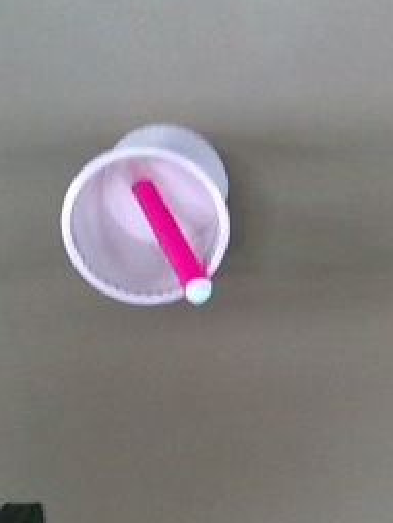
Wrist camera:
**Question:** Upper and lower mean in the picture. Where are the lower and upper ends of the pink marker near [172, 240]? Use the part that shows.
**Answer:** [206, 301] and [138, 179]

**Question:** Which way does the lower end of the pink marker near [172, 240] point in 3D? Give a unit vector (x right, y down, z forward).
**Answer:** [0.39, 0.68, -0.62]

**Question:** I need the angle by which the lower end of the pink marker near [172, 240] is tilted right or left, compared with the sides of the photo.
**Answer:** Right by 29 degrees

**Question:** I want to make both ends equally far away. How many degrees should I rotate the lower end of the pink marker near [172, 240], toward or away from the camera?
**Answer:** Turn it away from the camera by 40 degrees

